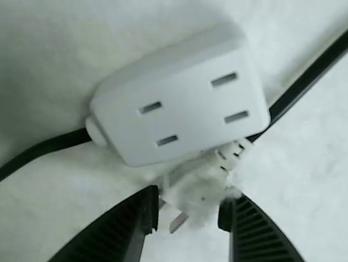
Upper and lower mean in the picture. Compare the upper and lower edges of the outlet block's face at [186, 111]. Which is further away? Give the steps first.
Normal (right, down, forward): (-0.05, 0.54, -0.84)
Result: lower
